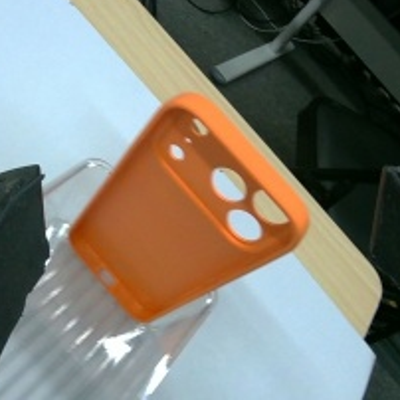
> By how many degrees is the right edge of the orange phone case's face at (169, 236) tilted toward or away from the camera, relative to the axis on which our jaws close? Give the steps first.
Normal (right, down, forward): [-0.52, 0.52, -0.67]
Line between the fingertips: [1.00, 0.00, 0.07]
Result: 34° toward
